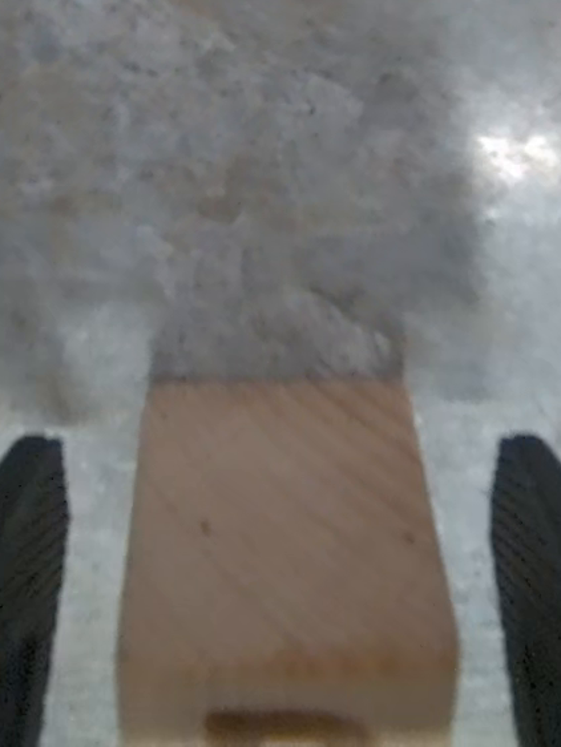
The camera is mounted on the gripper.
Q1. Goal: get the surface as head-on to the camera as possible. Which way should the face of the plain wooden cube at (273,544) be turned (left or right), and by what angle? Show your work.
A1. Normal (right, down, forward): [0.03, -0.69, -0.73]
Result: Turn it 2° left

